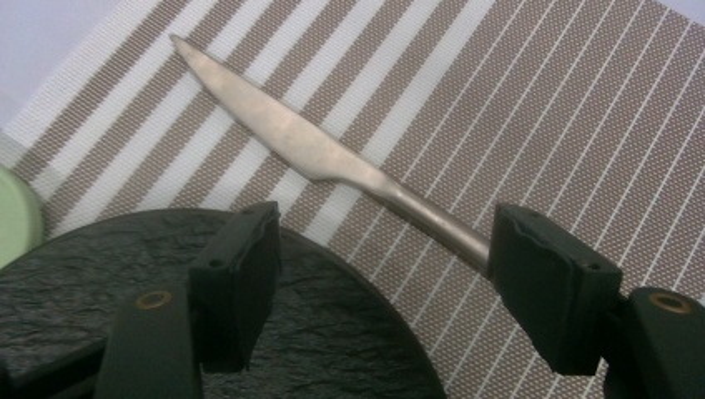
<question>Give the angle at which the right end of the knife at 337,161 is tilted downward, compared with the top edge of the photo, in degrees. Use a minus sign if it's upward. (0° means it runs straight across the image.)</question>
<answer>32</answer>
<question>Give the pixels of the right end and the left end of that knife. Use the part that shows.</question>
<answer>496,261 and 162,51</answer>
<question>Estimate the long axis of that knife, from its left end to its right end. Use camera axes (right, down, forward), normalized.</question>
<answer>[0.84, 0.54, -0.05]</answer>
